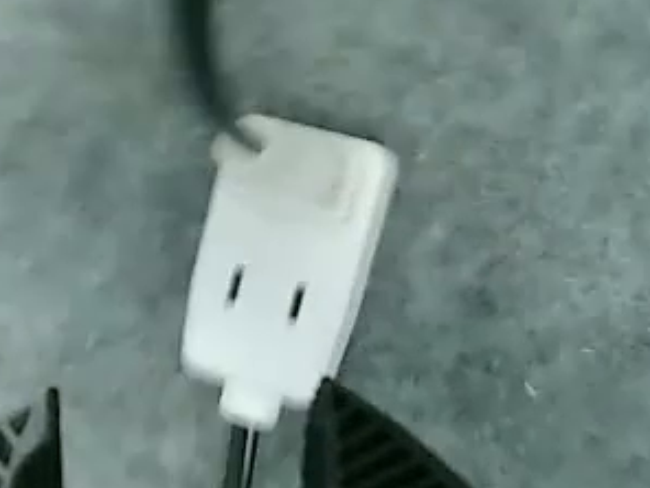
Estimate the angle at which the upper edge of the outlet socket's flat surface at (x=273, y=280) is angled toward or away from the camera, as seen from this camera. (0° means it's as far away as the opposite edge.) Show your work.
Normal (right, down, forward): [-0.22, -0.08, -0.97]
Result: 3 degrees away
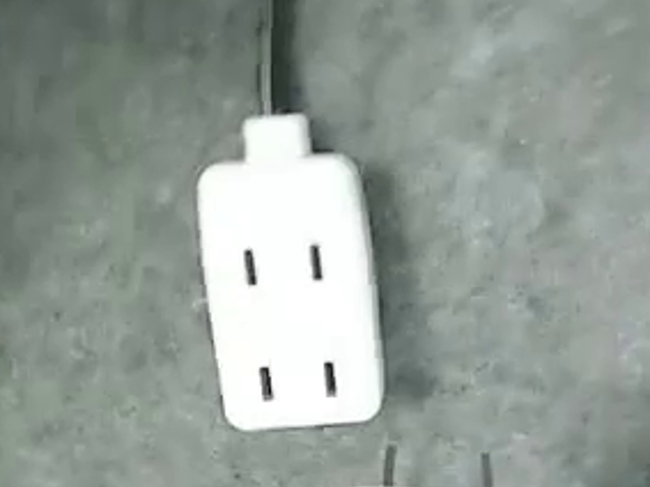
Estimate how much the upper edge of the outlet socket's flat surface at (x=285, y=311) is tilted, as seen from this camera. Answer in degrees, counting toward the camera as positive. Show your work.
Normal (right, down, forward): [-0.09, 0.13, -0.99]
Result: 11
